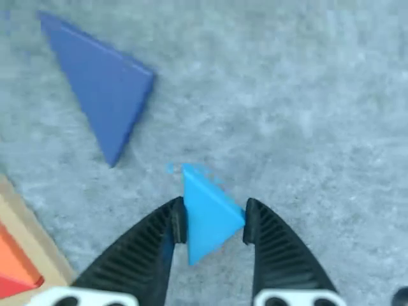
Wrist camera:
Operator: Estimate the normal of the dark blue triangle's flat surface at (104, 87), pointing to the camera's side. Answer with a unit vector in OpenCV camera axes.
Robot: [-0.06, 0.37, -0.93]
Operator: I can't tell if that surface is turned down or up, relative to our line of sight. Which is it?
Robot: Down.
